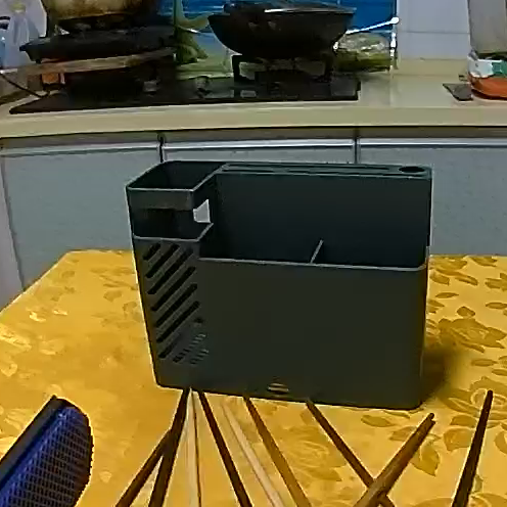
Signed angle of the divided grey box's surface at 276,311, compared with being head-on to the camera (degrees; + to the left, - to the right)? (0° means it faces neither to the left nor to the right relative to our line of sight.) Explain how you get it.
Normal (right, down, forward): x=-0.29, y=0.40, z=-0.87
Result: 17
